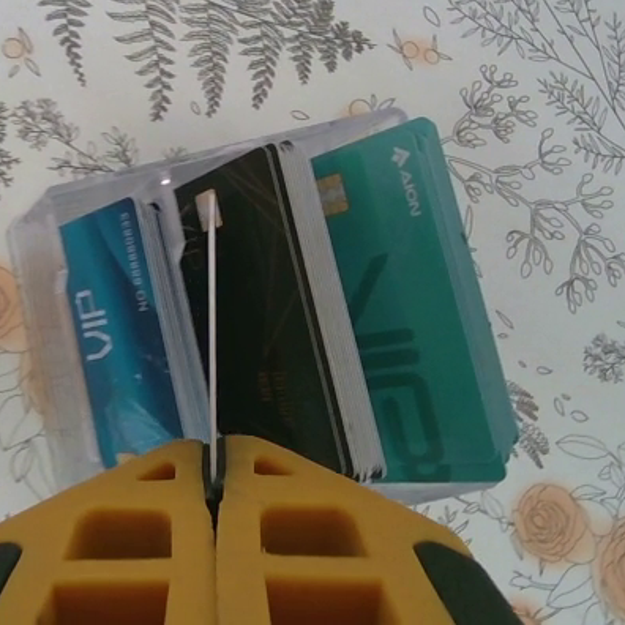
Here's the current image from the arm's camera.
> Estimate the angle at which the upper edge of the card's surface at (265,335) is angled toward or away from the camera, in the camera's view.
Toward by 11 deg.
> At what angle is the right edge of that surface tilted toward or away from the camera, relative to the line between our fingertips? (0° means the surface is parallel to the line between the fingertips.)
Toward by 31 deg.
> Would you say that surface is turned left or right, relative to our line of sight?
Left.
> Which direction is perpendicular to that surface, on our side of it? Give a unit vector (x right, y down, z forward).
(-0.37, 0.13, -0.92)
